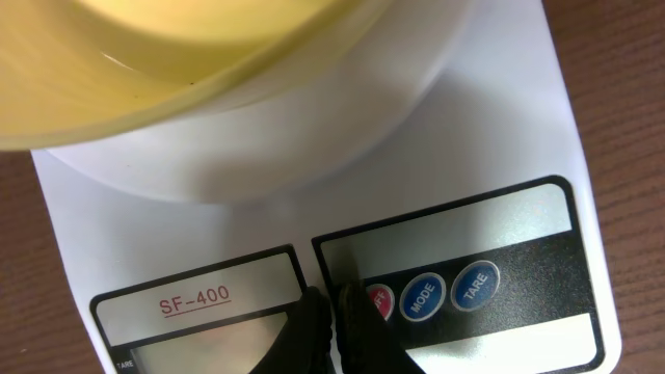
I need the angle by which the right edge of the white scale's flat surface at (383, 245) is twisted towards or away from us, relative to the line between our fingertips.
Towards by 6 degrees
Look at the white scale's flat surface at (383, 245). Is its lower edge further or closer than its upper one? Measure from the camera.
Further
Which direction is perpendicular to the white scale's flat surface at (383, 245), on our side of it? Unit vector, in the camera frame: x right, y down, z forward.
[-0.11, 0.13, -0.99]
